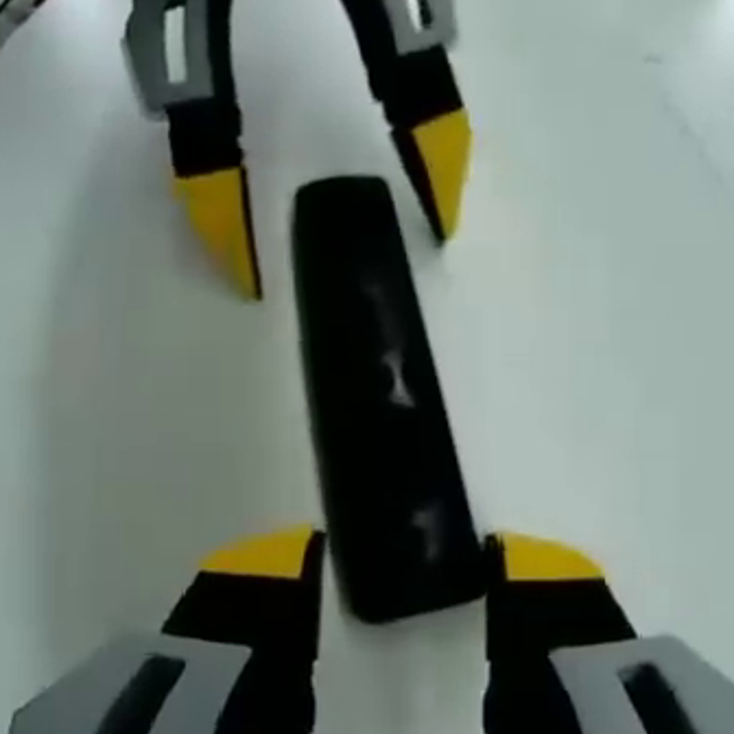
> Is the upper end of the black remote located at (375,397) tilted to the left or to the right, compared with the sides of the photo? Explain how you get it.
Ends: upper (336,177); lower (421,615)
Result: to the left
